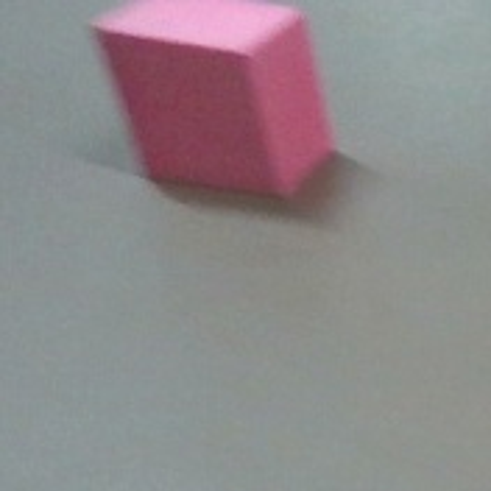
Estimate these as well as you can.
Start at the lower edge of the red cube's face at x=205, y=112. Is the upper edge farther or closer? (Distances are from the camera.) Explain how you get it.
Normal (right, down, forward): [-0.44, 0.42, -0.79]
Result: closer
